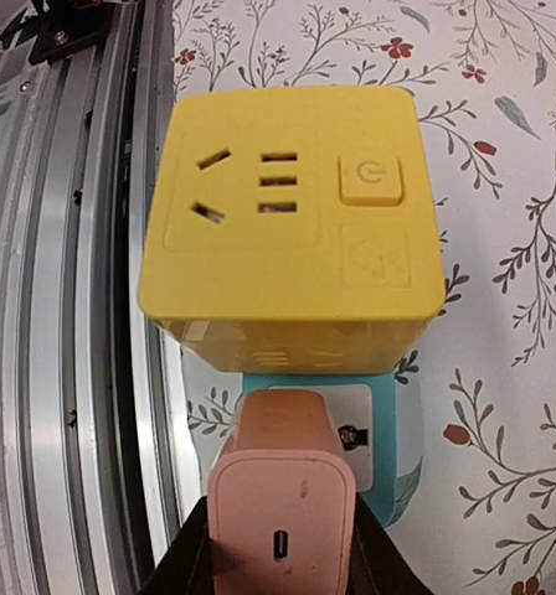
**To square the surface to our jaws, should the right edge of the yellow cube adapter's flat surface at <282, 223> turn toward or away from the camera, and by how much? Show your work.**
Normal (right, down, forward): x=-0.10, y=-0.31, z=-0.94
Line between the fingertips: x=1.00, y=-0.02, z=0.00
Result: Turn it 5° away from the camera.

